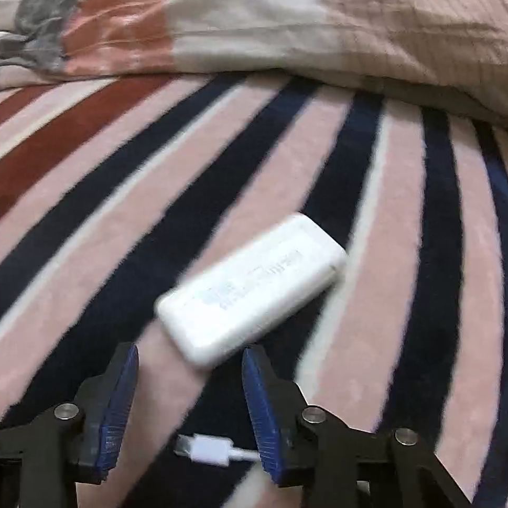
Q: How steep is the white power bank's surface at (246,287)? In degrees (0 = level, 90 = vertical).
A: 4 deg
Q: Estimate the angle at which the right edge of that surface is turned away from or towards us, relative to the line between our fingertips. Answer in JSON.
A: {"direction": "towards", "degrees": 10}
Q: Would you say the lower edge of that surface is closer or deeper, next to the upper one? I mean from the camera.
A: closer
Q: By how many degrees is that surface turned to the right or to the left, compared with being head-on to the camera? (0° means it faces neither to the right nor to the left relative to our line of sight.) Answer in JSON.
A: {"direction": "none", "degrees": 0}
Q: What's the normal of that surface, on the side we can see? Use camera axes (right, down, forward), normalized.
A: x=0.01, y=-0.57, z=-0.82
